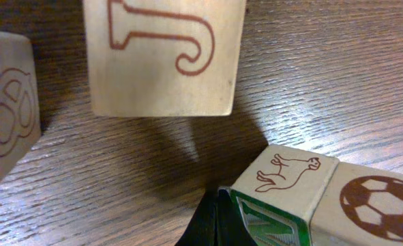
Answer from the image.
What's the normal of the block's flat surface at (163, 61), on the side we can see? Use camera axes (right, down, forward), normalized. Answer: x=0.28, y=0.33, z=-0.90
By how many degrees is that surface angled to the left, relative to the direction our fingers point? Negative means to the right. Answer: -21
